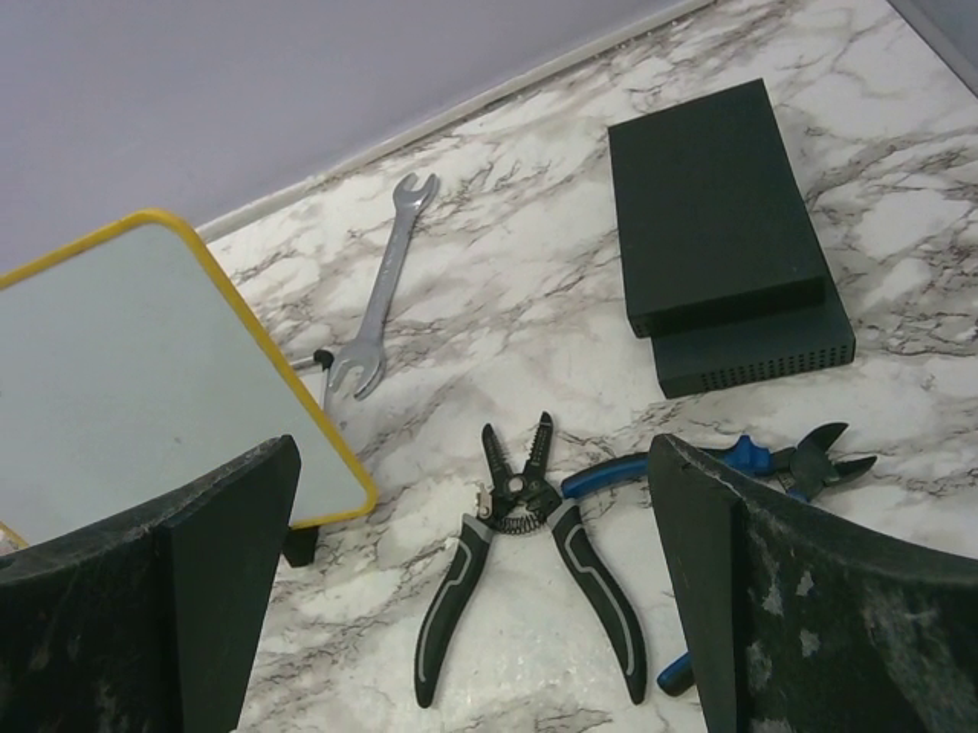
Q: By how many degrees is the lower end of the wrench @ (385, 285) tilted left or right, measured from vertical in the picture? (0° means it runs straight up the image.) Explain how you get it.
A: Ends: lower (351, 397); upper (420, 169)
Result: Left by 17 deg
